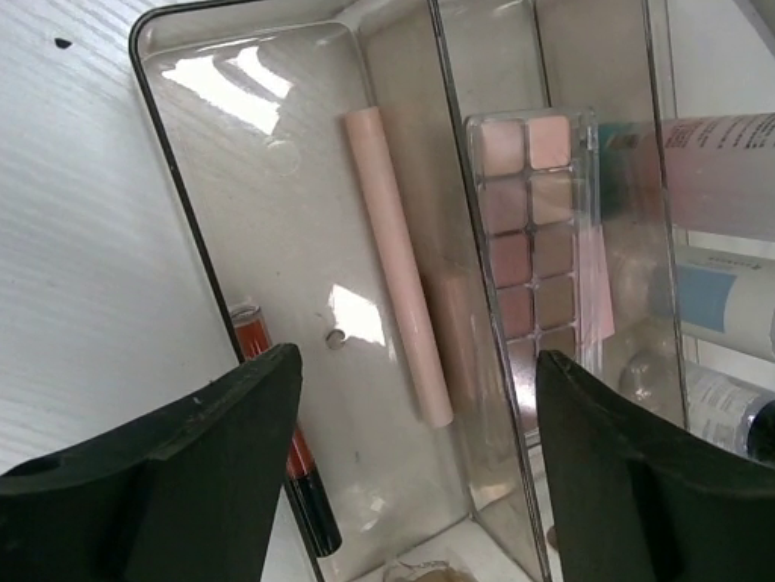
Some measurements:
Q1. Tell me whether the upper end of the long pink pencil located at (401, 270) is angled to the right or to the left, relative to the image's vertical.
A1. to the left

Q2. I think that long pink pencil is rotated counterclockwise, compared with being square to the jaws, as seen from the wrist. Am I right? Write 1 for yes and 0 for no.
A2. 1

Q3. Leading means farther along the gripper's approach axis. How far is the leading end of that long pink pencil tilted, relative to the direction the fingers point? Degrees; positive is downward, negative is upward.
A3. -59

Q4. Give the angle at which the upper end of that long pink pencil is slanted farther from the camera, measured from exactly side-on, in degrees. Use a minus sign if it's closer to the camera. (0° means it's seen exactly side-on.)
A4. -18

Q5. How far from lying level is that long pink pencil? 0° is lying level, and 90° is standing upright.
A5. 1 degree

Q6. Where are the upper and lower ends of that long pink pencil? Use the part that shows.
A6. (359, 110) and (441, 426)

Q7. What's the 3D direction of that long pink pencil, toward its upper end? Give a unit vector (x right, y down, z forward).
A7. (-0.25, -0.92, -0.31)

